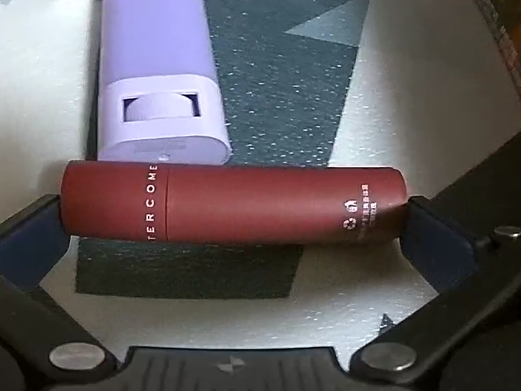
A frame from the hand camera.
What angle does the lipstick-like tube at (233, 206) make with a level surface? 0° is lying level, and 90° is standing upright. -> 1 deg
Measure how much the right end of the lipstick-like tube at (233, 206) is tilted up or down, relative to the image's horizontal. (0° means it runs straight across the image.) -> 2 deg down
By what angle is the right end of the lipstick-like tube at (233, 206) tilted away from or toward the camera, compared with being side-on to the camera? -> 4 deg away
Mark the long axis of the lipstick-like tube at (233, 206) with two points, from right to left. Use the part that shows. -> (407, 207) and (60, 196)
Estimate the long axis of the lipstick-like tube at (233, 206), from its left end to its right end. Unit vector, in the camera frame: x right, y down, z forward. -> [0.99, 0.03, 0.12]
